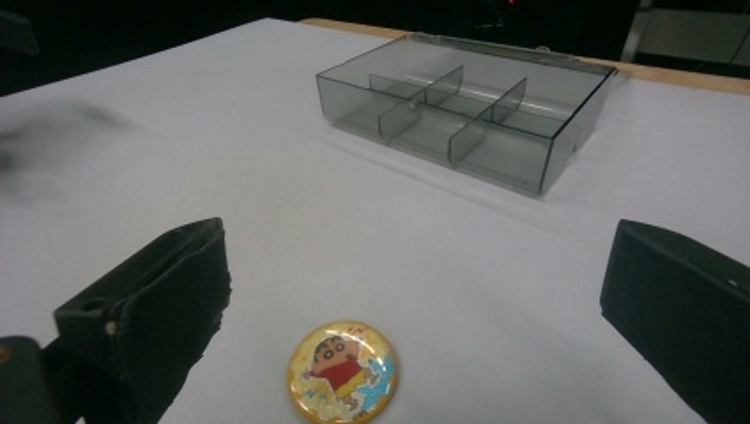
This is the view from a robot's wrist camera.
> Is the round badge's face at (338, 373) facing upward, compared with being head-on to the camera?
Yes
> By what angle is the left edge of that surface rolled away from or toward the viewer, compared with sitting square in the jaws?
Away by 3 degrees
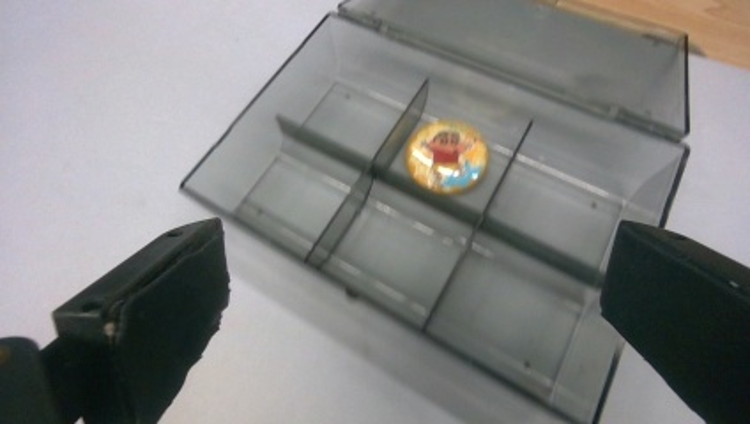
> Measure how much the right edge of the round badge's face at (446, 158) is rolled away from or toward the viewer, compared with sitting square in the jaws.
Toward by 3 degrees
